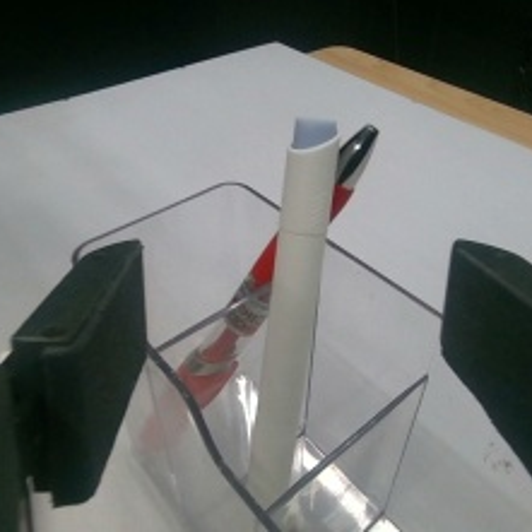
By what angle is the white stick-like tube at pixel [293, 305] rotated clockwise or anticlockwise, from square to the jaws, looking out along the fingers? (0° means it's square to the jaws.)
Clockwise by 4°.
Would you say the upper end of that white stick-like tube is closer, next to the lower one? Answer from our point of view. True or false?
True.
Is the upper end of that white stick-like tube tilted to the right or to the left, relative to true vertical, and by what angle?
Right by 3°.
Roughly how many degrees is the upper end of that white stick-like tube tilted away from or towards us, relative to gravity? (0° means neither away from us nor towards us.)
Away by 22°.
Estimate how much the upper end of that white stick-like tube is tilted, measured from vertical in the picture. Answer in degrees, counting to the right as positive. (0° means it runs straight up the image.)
7
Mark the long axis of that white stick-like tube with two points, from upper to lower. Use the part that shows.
[316, 120] and [268, 505]
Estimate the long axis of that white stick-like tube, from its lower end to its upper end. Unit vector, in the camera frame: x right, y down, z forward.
(0.10, -0.94, -0.32)
